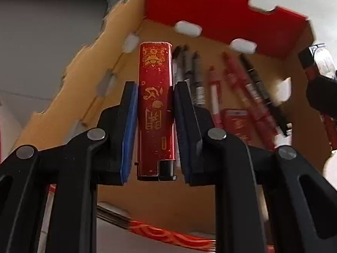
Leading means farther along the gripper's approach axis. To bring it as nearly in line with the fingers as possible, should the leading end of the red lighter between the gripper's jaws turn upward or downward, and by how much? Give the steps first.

Ends: upper <156, 42>; lower <155, 180>
Axis, lower to upper (right, down, forward): [-0.01, -0.99, 0.14]
Fingers: [-0.06, -0.63, 0.78]
Result: turn it down by 43 degrees

